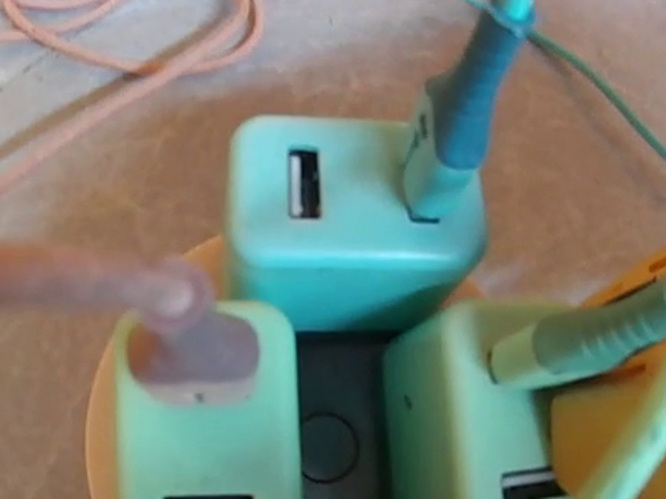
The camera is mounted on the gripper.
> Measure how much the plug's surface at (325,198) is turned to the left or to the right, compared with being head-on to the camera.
7 deg to the right
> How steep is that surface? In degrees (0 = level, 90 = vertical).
8 deg
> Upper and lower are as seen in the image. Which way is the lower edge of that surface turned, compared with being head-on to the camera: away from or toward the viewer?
Toward the viewer
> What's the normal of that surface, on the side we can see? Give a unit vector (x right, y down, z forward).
[0.11, -0.40, -0.91]
